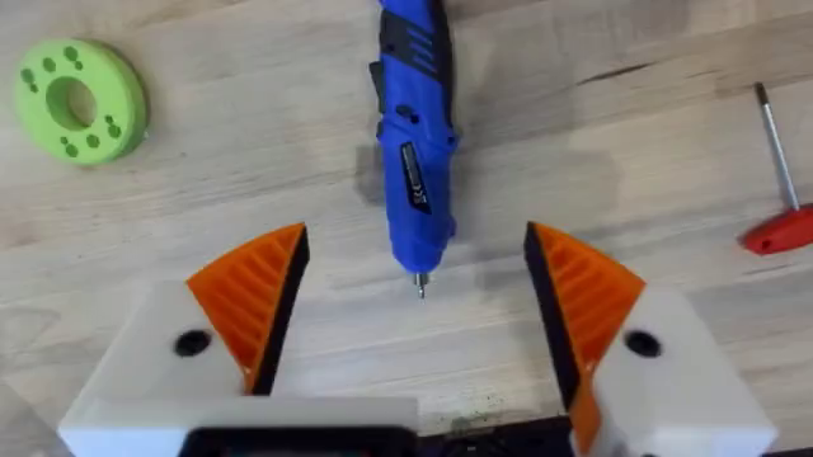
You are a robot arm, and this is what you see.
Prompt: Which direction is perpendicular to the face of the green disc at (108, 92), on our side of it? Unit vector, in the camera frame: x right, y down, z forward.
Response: x=-0.07, y=0.29, z=-0.96

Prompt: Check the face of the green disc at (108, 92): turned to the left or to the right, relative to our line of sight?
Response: Left

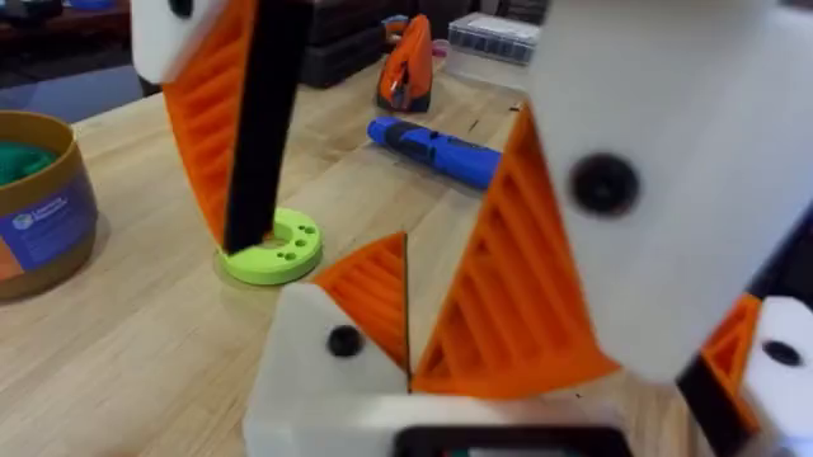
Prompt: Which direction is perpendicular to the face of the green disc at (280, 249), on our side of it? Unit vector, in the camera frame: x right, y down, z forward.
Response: x=0.09, y=-0.78, z=-0.62

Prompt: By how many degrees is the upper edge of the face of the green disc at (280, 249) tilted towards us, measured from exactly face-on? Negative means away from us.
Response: -49

